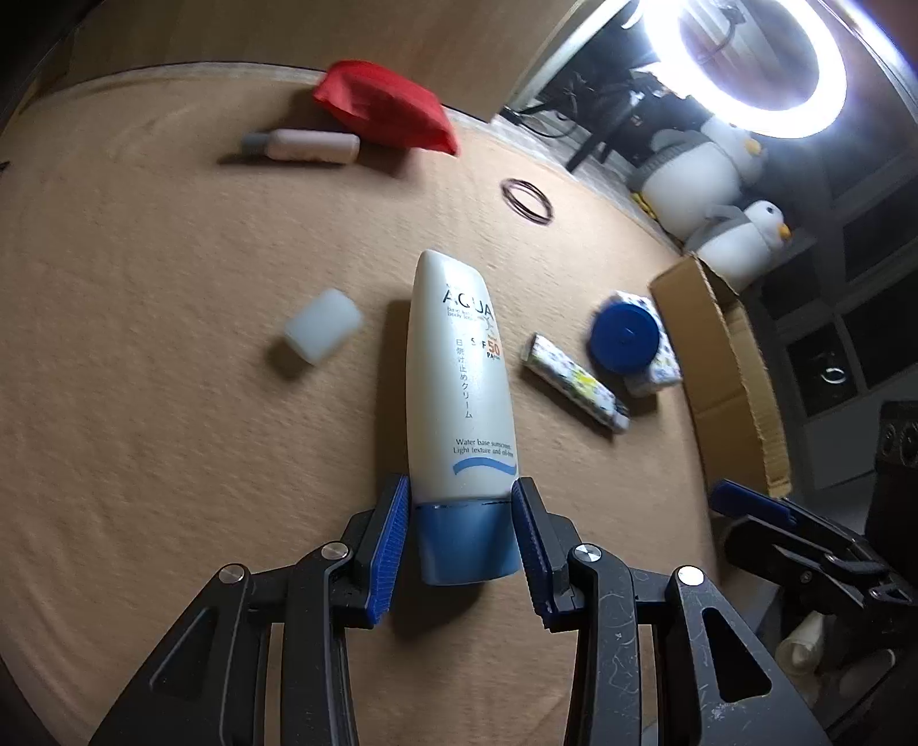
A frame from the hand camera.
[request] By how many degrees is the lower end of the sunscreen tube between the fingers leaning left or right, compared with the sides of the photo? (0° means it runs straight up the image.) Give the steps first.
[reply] Ends: lower (467,583); upper (447,248)
Result: 3° right.
